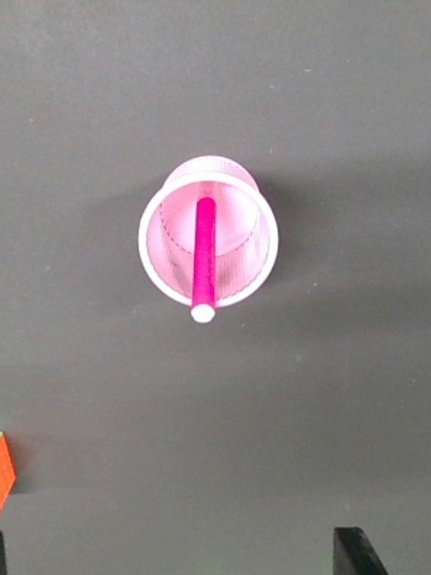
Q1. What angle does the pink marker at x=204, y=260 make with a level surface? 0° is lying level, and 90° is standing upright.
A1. 59°

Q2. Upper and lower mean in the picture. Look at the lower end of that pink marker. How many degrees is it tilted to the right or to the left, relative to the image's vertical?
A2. 1° to the left

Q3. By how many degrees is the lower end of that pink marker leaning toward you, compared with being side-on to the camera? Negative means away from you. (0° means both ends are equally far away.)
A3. 42

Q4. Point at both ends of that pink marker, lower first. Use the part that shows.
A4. x=203, y=322 and x=205, y=197

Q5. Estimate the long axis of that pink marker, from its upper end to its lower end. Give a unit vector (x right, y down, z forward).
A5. (0.00, 0.78, -0.63)

